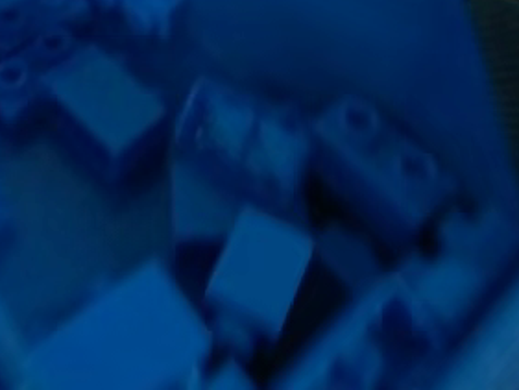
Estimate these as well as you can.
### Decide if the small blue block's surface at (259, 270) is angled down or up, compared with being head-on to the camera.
up

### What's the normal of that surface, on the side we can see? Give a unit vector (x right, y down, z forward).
(0.11, -0.52, -0.84)

